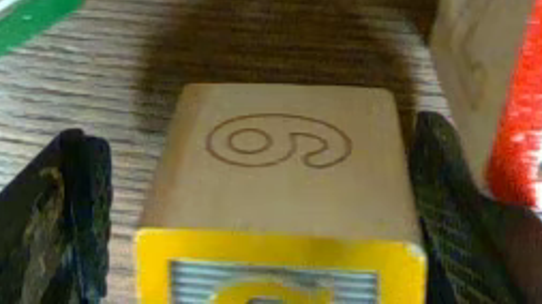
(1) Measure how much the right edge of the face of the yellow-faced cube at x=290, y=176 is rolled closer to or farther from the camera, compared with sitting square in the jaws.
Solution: 3° closer
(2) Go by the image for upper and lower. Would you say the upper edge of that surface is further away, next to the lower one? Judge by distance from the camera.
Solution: yes
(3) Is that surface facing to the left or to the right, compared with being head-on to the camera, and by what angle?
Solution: 0°
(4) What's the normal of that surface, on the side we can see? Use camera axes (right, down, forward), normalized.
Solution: (-0.01, -0.76, -0.65)
